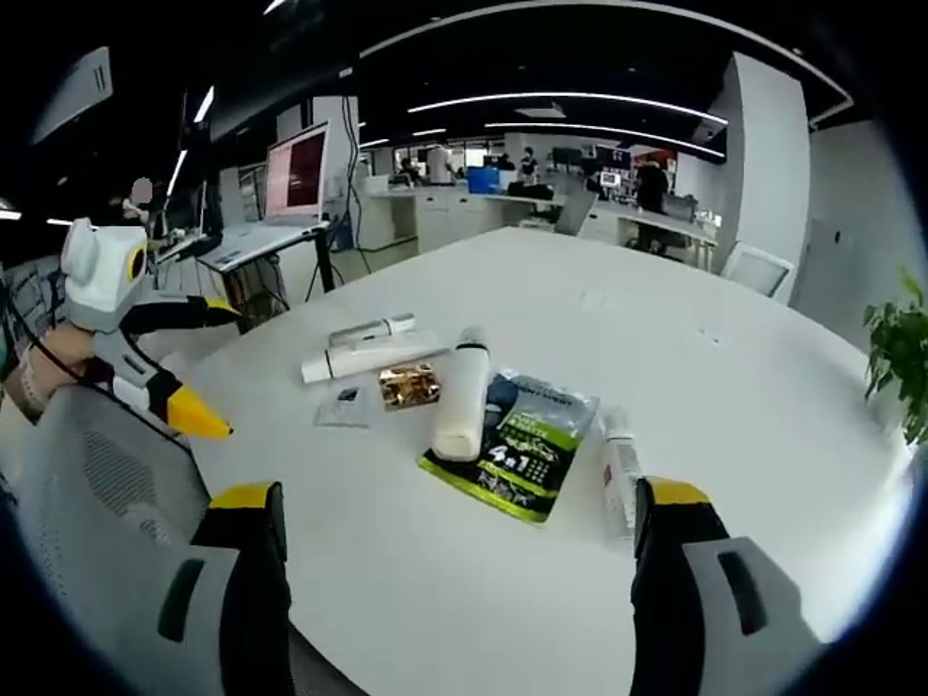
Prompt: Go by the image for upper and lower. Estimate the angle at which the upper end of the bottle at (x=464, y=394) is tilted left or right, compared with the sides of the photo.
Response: 11° right

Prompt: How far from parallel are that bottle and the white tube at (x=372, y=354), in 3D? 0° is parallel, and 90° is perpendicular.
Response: 52°

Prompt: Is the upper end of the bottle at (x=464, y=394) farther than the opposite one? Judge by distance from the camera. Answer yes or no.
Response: yes

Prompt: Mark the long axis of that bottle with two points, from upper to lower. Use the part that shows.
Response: (x=476, y=328) and (x=451, y=460)

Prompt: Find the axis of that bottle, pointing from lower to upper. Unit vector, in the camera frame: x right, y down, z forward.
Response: (0.13, -0.57, 0.81)

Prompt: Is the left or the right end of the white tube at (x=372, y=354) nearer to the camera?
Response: the left end

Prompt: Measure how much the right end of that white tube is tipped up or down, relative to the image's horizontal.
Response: 13° up

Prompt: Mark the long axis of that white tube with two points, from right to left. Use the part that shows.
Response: (x=443, y=338) and (x=301, y=371)

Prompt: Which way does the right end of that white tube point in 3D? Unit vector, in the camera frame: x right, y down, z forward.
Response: (0.85, -0.21, 0.48)

